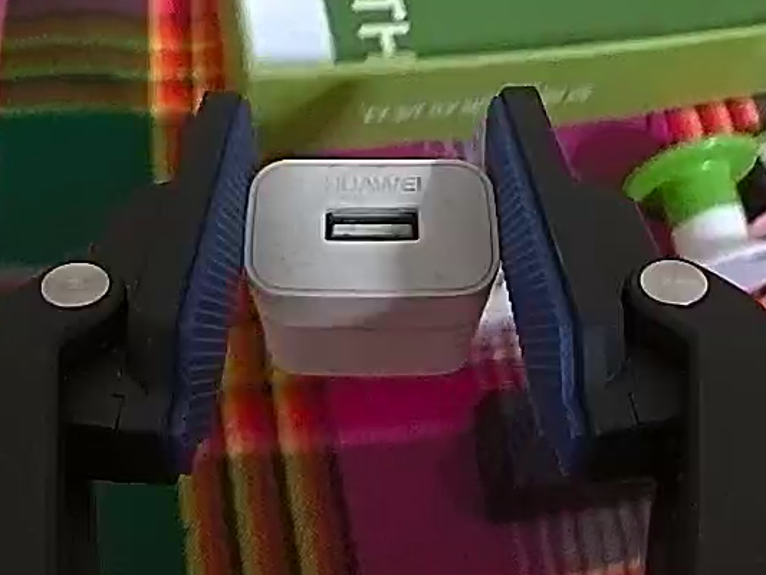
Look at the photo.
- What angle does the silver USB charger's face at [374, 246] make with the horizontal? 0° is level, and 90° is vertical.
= 9°.
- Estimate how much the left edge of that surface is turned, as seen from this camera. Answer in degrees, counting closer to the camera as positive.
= 3
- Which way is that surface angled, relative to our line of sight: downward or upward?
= Up.
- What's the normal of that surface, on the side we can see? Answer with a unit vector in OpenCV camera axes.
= [0.06, -0.24, -0.97]
